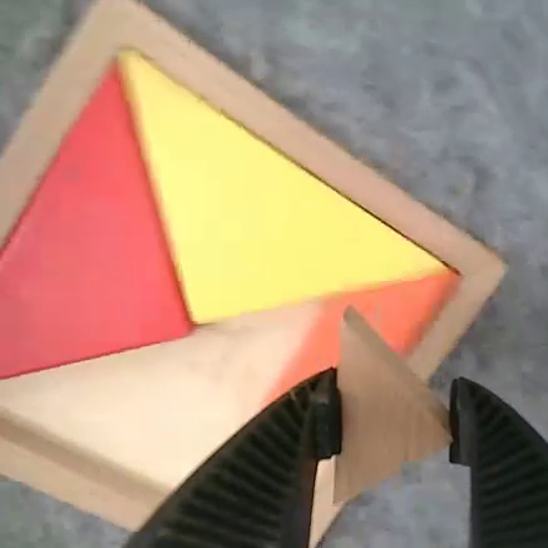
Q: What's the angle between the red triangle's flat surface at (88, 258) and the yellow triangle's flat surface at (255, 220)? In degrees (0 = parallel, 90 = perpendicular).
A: 2 degrees
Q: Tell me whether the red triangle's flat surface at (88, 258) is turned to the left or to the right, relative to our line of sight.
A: left
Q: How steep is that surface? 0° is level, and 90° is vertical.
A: 1 degree
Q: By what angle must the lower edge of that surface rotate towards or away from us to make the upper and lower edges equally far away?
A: turn it towards us by 7 degrees
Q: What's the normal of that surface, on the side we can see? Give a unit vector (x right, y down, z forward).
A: [-0.10, 0.13, -0.99]
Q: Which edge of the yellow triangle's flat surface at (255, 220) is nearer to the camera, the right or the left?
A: right
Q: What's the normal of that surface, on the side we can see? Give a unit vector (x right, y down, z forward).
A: [-0.12, 0.16, -0.98]
